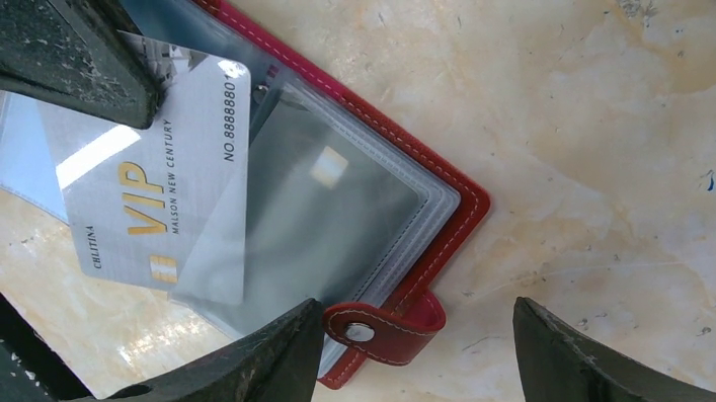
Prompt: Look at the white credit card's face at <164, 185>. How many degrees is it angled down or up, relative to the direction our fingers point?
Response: 13° up.

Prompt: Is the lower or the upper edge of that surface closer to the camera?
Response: Upper.

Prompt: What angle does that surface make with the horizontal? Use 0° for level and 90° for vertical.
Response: 14°.

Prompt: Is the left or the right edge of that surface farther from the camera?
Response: Left.

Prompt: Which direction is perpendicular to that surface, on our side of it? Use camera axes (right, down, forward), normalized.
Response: (-0.15, 0.51, -0.85)

